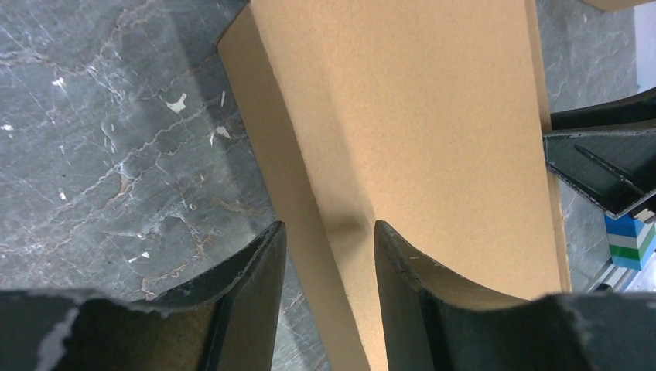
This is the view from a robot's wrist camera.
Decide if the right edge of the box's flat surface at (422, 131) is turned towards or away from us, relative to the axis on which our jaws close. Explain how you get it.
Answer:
Normal (right, down, forward): [0.50, 0.08, -0.86]
Line between the fingertips: [1.00, -0.01, -0.01]
Result: Away.
